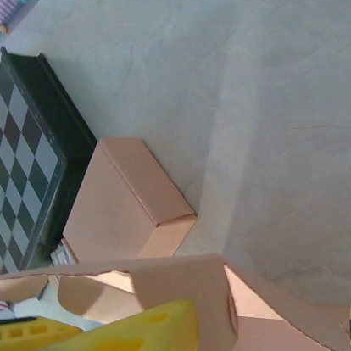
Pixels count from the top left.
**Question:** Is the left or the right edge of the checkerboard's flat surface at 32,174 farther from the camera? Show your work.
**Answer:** Normal (right, down, forward): x=-0.76, y=0.13, z=-0.64
Result: left

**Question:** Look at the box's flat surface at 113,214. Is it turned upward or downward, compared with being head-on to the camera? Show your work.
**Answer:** Normal (right, down, forward): x=-0.75, y=0.13, z=-0.64
Result: down

